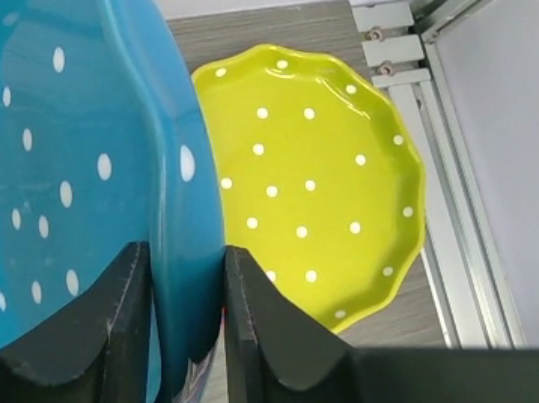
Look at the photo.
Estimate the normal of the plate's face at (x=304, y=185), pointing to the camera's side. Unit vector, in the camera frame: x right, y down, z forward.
x=0.32, y=-0.15, z=-0.94

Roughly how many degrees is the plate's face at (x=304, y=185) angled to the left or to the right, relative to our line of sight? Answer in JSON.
{"direction": "right", "degrees": 22}

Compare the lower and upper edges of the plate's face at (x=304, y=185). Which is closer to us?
lower

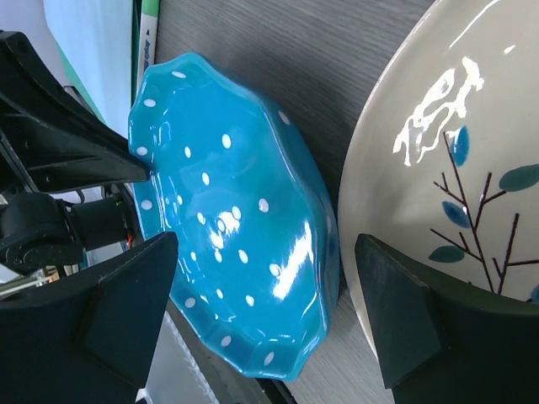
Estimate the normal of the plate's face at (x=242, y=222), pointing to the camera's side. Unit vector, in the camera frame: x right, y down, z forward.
x=-0.70, y=0.28, z=-0.65

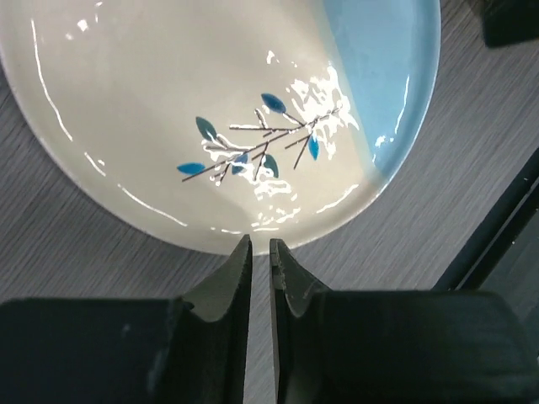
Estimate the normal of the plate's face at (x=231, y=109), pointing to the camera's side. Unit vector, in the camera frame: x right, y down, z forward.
x=0.29, y=0.19, z=-0.94

